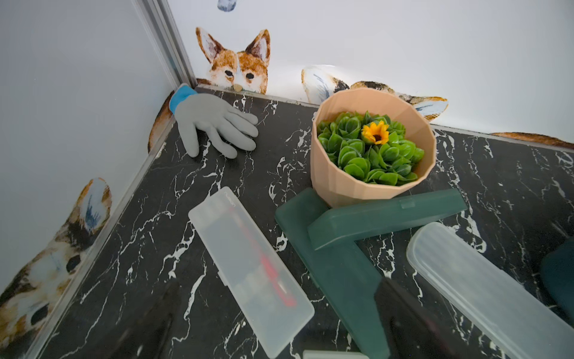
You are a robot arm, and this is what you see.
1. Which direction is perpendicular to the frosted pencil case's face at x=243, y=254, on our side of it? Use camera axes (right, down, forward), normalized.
[0.08, -0.45, -0.89]
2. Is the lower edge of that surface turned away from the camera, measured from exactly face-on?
no
